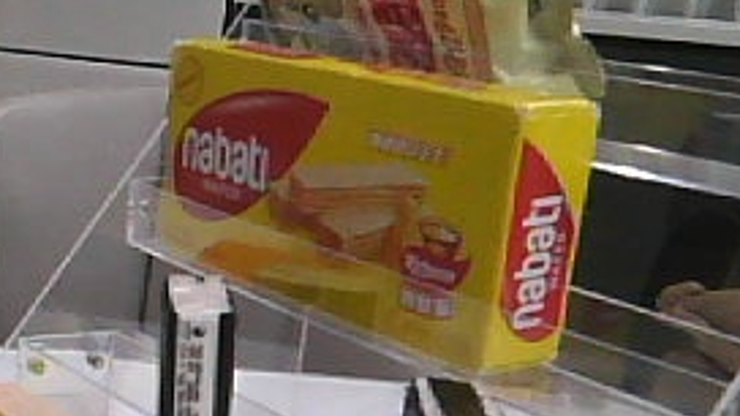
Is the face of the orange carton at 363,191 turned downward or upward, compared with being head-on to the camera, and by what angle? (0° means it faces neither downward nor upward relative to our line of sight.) 7 deg downward
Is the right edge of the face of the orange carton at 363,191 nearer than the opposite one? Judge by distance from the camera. Yes
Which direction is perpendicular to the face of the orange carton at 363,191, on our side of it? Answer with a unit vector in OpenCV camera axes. x=-0.72, y=0.09, z=-0.69
